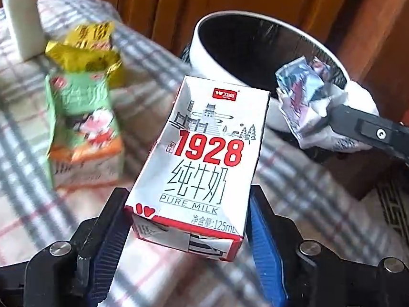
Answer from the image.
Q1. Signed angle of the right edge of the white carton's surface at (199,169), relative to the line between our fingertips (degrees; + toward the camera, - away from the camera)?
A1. 3

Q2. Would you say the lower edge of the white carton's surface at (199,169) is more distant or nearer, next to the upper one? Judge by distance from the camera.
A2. nearer

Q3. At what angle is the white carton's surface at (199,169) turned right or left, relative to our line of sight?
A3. 0°

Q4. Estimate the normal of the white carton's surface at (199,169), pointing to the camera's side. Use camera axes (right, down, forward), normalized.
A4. (0.01, -0.62, -0.79)

